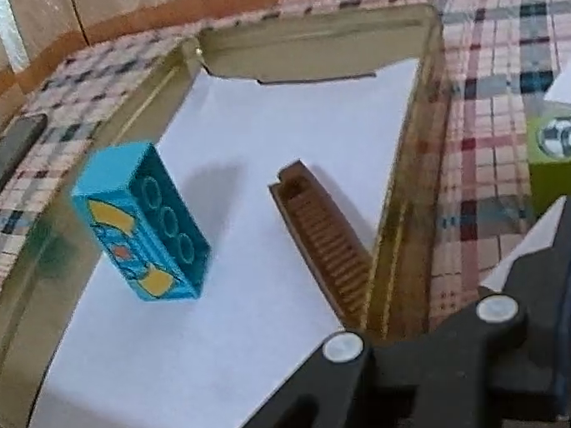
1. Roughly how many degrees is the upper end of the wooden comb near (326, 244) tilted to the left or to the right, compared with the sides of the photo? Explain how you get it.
Ends: upper (289, 164); lower (369, 321)
Result: 27° left
